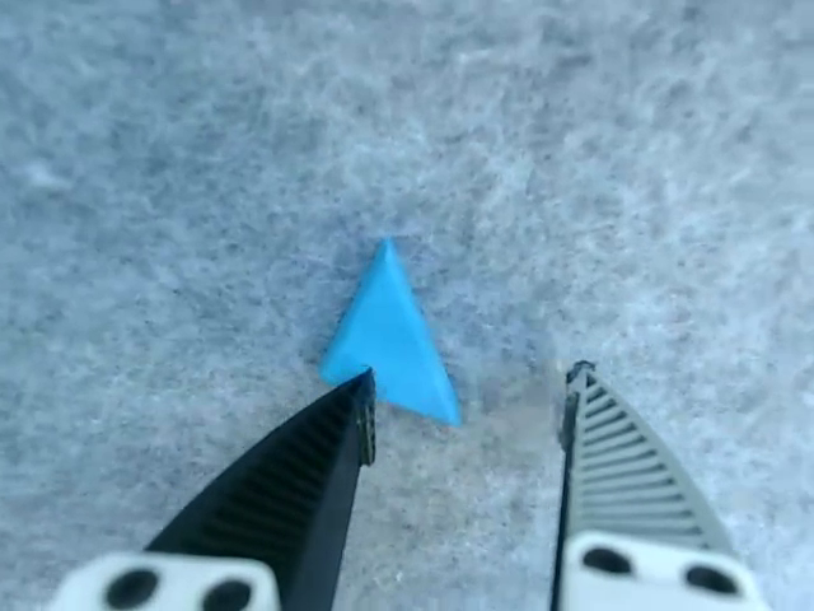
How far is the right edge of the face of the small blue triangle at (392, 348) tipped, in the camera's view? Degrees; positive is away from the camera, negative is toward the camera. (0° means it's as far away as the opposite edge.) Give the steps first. Normal (right, down, forward): (0.03, 0.52, -0.85)
Result: 1
